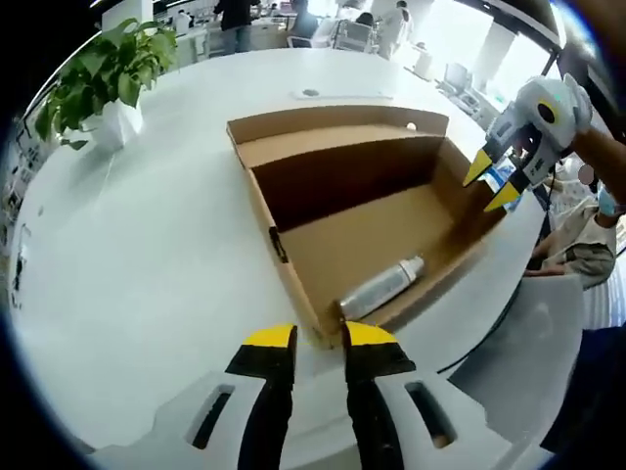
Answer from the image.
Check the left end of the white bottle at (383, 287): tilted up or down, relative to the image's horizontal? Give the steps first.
Ends: left (343, 313); right (422, 259)
Result: down
